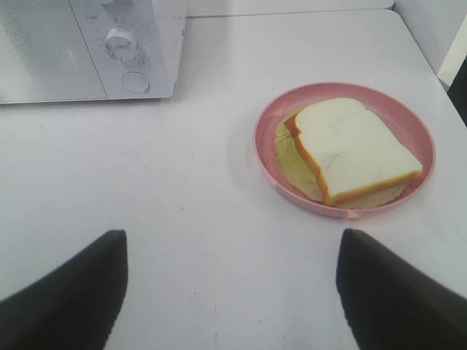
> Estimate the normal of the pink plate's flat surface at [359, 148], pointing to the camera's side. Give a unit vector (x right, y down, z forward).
x=-0.05, y=-0.60, z=-0.80
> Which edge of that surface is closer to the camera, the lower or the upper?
The lower edge.
